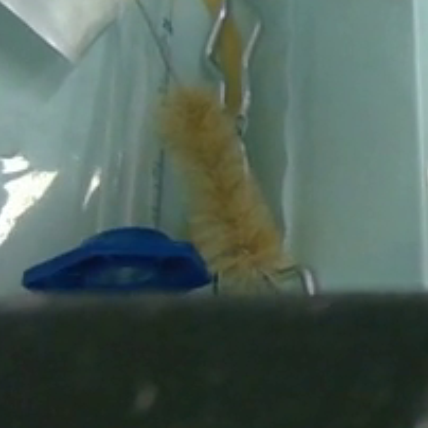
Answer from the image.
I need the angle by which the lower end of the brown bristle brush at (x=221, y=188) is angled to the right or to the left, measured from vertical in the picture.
right by 20 degrees

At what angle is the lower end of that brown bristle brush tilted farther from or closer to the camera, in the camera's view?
closer by 26 degrees

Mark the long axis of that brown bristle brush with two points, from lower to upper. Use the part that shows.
(x=258, y=291) and (x=183, y=83)

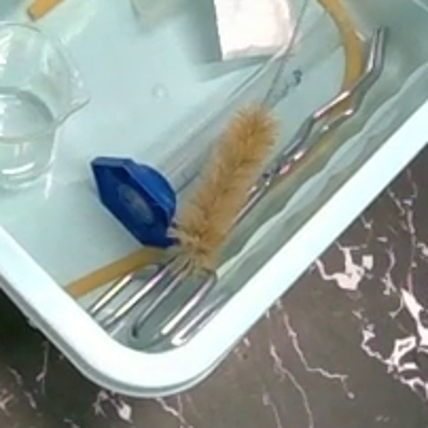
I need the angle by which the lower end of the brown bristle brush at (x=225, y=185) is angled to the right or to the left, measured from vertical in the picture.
left by 27 degrees

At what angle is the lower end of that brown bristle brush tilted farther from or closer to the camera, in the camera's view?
closer by 31 degrees

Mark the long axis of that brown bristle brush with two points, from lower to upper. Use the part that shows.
(x=186, y=261) and (x=264, y=108)

